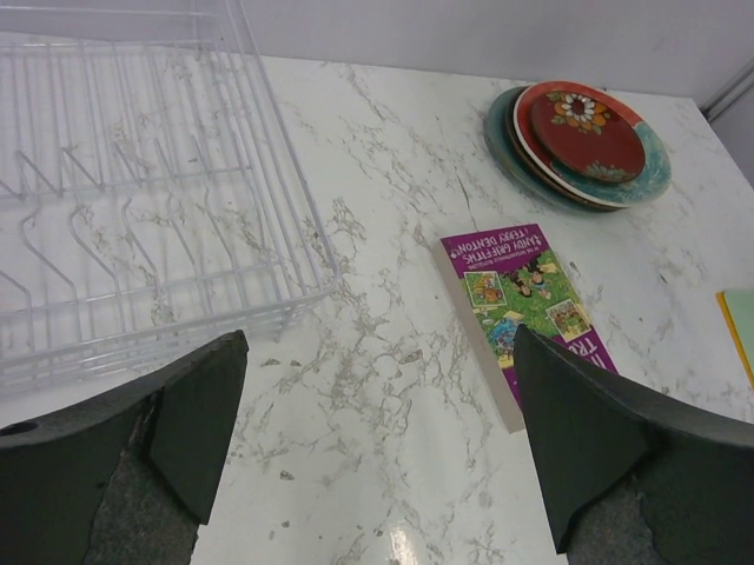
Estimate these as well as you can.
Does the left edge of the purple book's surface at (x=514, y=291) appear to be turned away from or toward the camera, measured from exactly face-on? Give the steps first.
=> Normal (right, down, forward): x=0.27, y=-0.47, z=-0.84
Result: toward
